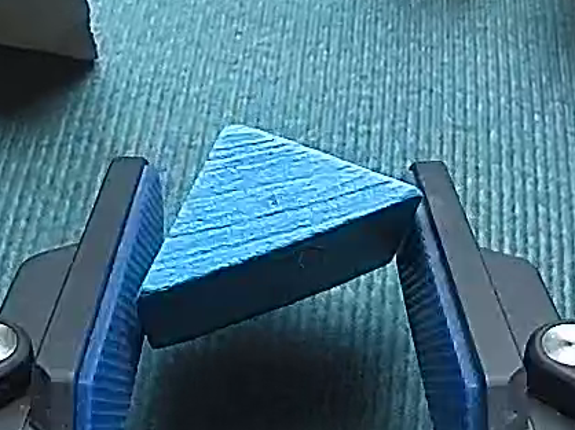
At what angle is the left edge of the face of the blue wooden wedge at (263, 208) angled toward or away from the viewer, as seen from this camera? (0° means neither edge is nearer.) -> away by 8 degrees
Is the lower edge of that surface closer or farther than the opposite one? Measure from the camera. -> closer
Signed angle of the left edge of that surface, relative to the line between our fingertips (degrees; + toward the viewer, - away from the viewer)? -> -7
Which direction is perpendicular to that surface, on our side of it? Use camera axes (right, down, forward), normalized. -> [-0.09, -0.59, -0.80]
